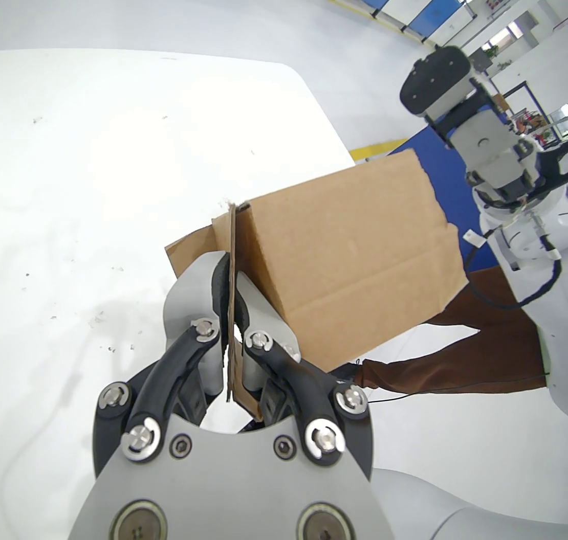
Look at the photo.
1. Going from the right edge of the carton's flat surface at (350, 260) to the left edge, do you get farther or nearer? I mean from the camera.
Nearer.
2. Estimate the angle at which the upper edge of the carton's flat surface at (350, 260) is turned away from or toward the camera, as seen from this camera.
6 degrees toward.
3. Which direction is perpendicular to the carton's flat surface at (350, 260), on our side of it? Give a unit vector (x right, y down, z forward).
(0.40, 0.11, -0.91)
